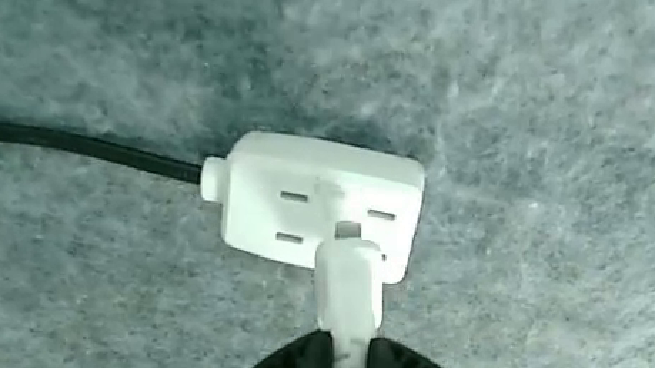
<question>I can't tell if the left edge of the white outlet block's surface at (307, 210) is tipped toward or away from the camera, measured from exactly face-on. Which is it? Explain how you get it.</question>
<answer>Normal (right, down, forward): [-0.18, 0.37, -0.91]
Result: Away from the camera.</answer>
